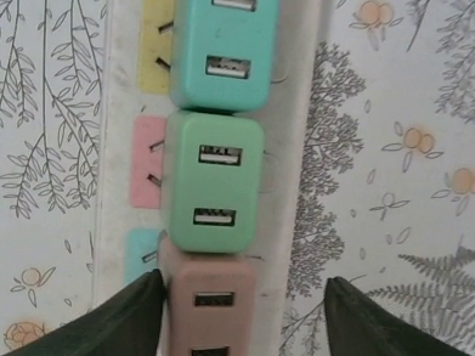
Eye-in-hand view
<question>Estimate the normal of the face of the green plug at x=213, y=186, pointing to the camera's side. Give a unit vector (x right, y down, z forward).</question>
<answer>(0.14, 0.15, -0.98)</answer>
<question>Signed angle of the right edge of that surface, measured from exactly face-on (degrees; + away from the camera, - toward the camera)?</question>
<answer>6</answer>
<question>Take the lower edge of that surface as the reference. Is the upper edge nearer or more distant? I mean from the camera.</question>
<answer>nearer</answer>
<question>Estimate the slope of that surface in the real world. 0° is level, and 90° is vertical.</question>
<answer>4 degrees</answer>
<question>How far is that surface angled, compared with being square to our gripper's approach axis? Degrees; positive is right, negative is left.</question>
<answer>12</answer>
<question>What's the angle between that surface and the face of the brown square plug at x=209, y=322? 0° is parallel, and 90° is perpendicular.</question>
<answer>3 degrees</answer>
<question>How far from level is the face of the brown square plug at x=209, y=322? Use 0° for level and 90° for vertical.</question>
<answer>2 degrees</answer>
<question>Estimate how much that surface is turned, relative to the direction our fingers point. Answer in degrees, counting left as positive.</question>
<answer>-16</answer>
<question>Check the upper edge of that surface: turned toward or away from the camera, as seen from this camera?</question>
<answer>toward</answer>
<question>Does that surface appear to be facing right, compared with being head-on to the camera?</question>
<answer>yep</answer>
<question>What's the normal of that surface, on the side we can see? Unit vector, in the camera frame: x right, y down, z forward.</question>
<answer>(0.20, 0.14, -0.97)</answer>
